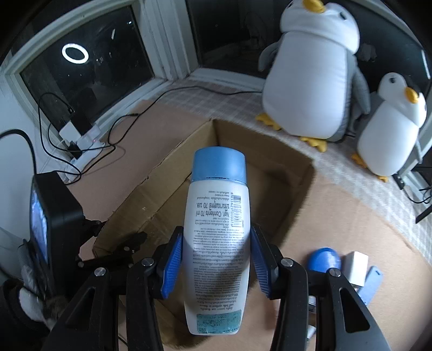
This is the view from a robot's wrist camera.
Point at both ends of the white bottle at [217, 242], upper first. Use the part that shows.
[219, 146] and [214, 335]
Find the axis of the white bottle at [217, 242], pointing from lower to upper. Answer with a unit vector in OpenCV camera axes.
(0.03, -0.93, 0.37)
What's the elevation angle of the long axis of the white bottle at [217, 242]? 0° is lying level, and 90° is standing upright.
11 deg.
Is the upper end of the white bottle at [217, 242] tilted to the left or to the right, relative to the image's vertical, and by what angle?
Right by 1 deg.
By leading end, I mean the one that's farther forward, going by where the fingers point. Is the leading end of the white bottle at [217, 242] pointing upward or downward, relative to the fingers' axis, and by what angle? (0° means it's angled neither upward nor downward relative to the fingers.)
Up by 58 deg.
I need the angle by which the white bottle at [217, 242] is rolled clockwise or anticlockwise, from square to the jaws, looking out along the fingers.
Clockwise by 2 deg.
